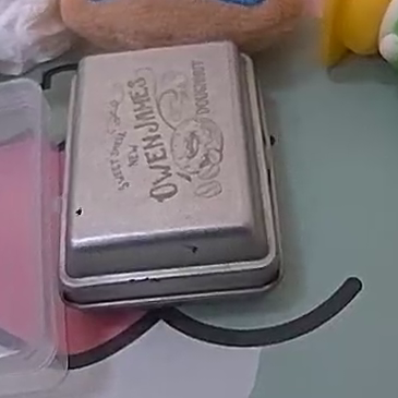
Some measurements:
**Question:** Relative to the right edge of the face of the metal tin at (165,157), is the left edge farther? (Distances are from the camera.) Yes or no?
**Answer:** Yes

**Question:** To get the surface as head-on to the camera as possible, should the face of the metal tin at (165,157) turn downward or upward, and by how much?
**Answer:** Turn it 36° down

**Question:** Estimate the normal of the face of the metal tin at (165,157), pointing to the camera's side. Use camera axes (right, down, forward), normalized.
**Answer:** [-0.08, -0.53, -0.84]

